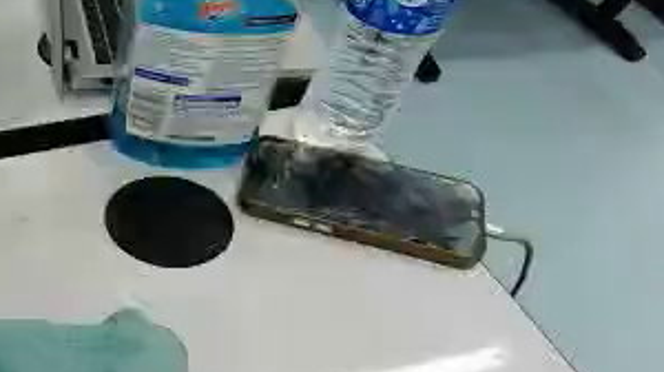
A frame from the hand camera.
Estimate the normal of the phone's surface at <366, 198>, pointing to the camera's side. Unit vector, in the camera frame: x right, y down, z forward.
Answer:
[0.36, -0.72, -0.60]
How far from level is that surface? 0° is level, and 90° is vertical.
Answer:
2 degrees
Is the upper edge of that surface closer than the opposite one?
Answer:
No
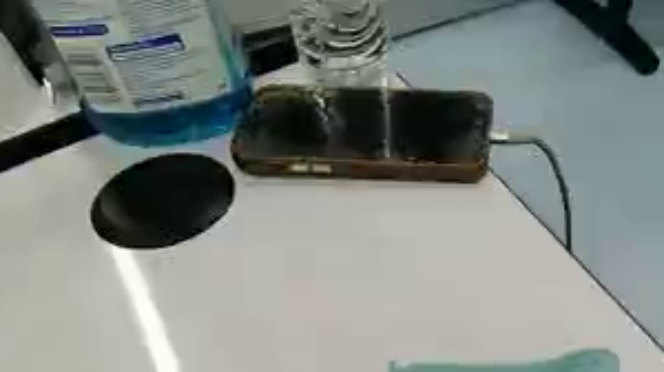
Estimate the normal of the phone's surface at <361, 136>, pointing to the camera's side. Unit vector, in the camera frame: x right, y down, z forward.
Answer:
[-0.19, -0.81, -0.55]
